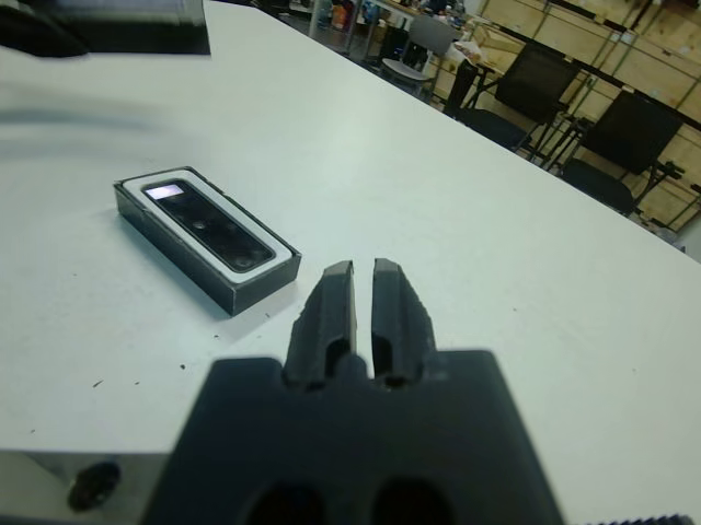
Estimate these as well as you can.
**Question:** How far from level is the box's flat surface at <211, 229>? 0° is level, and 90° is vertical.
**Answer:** 1 degree

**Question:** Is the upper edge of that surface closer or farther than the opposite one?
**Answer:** farther

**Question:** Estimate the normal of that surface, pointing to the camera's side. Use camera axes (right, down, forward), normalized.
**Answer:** (0.30, -0.71, -0.64)

